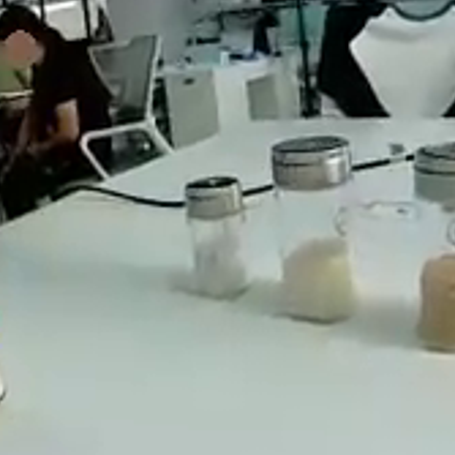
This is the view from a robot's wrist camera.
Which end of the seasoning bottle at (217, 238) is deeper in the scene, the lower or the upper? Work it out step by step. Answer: Ends: lower (222, 299); upper (211, 177)
Axis, upper to lower (right, down, forward): x=0.08, y=0.95, z=0.31
Result: lower
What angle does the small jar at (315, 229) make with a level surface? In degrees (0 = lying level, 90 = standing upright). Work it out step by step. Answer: Ends: upper (311, 138); lower (317, 320)
Axis, lower to upper (right, down, forward): x=-0.08, y=-0.94, z=-0.32
Up: x=-0.12, y=-0.94, z=-0.32
Result: 88°
